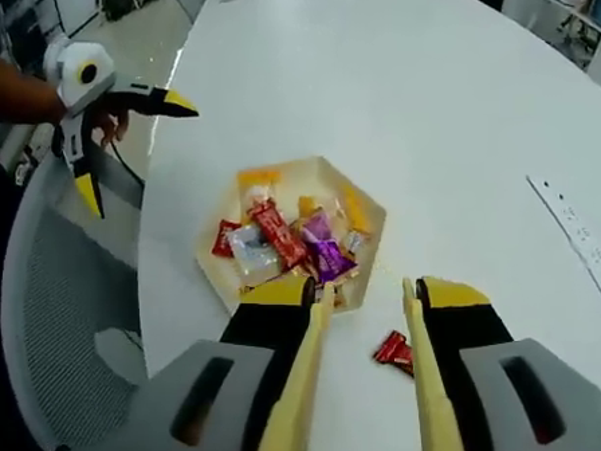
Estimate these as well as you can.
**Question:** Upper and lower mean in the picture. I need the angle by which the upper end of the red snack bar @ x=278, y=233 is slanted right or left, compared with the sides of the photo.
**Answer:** 37° left

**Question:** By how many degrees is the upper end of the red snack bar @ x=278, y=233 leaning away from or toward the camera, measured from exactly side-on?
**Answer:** 26° away

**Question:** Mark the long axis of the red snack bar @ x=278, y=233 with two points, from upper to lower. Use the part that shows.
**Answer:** x=257, y=204 and x=301, y=261

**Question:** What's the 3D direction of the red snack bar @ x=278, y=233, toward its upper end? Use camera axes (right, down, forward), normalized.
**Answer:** (-0.58, -0.71, 0.40)

